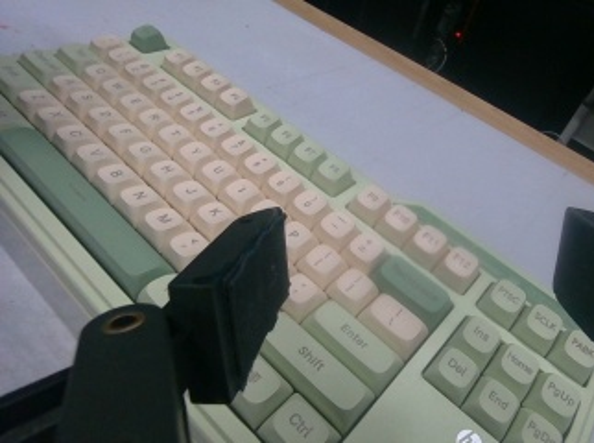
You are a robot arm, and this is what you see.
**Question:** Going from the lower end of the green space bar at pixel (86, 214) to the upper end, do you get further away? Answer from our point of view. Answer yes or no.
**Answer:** Yes

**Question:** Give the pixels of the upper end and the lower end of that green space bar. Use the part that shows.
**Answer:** (5, 128) and (153, 286)

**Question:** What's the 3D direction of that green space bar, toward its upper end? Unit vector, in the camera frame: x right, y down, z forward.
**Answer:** [-0.68, -0.58, 0.46]

